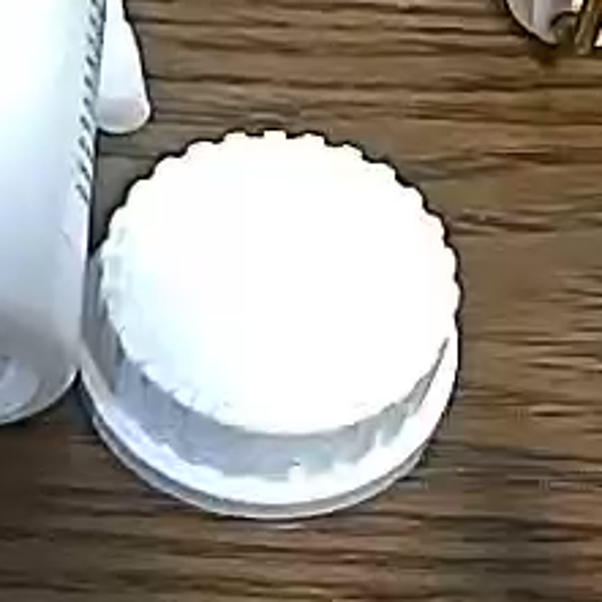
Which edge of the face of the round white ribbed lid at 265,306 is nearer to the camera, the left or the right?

the left edge

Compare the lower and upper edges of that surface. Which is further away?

the upper edge

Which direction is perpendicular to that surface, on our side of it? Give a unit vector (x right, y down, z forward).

(0.18, -0.51, -0.84)

